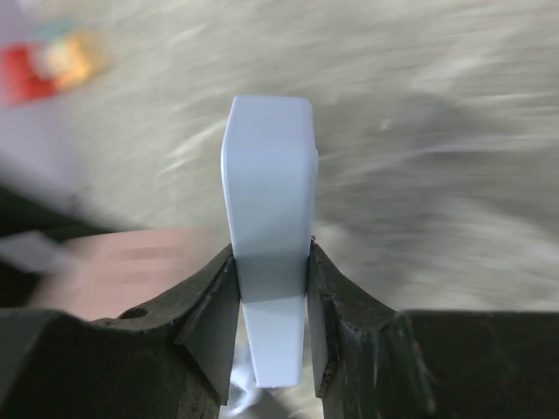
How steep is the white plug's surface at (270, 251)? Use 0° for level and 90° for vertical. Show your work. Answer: Normal (right, down, forward): x=-0.02, y=0.61, z=-0.79
Up: x=-0.70, y=0.38, z=-0.60
Result: 44°.
